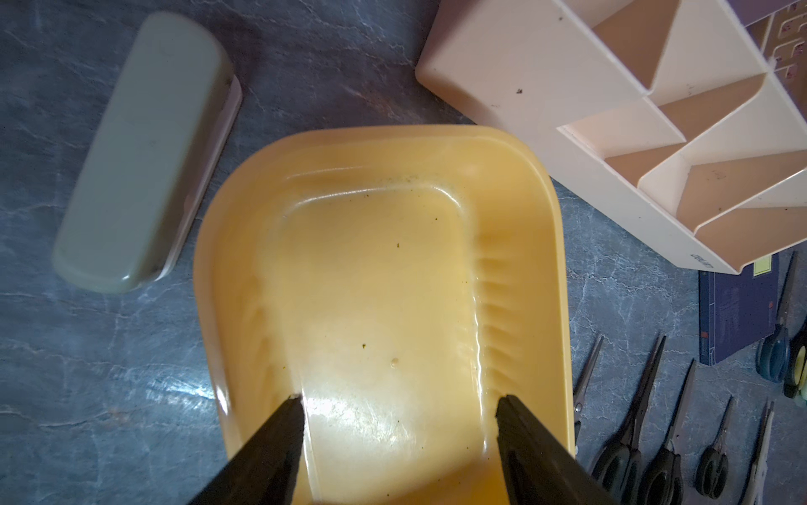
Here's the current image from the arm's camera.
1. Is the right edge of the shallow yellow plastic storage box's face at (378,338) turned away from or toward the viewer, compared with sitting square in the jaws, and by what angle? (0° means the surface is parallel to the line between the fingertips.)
20° away
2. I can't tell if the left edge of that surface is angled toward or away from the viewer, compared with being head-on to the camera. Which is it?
Toward
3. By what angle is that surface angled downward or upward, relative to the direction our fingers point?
22° up
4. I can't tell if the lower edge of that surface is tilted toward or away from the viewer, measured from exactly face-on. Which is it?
Away
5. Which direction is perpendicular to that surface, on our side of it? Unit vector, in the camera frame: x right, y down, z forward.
[0.35, 0.09, -0.93]
